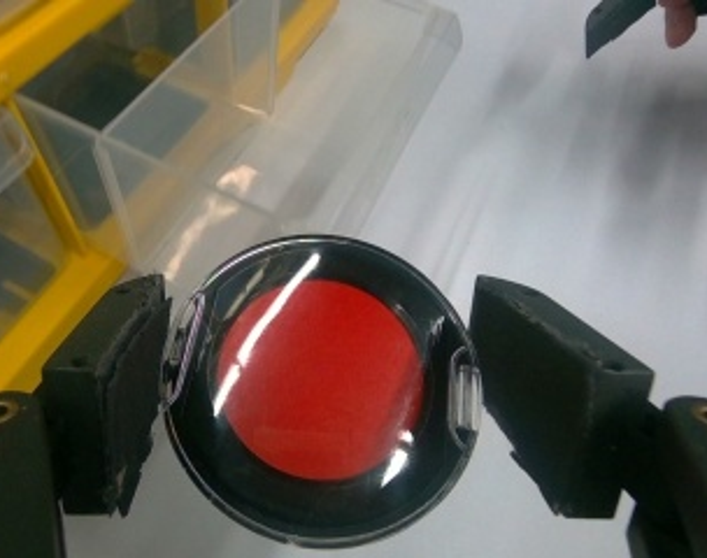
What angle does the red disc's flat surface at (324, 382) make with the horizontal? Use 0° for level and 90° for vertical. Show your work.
Normal (right, down, forward): x=0.14, y=-0.38, z=-0.91
Up: x=0.13, y=-0.54, z=-0.83
Result: 10°.
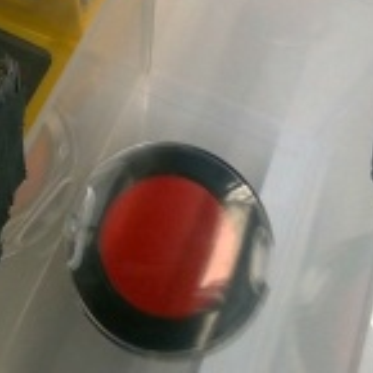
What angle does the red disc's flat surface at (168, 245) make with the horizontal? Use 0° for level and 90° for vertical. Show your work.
Normal (right, down, forward): x=0.08, y=-0.28, z=-0.96
Up: x=0.05, y=-0.26, z=-0.96
Result: 2°.
